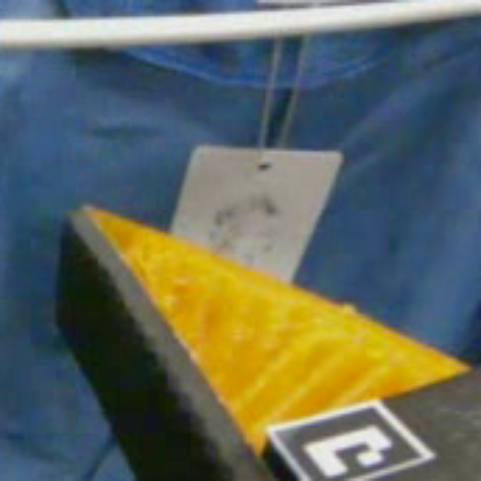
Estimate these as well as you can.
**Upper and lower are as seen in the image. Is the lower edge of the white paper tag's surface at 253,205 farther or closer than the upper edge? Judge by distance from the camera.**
farther

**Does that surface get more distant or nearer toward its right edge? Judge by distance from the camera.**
more distant

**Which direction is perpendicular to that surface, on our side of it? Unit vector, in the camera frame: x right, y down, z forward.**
[0.23, 0.63, -0.74]

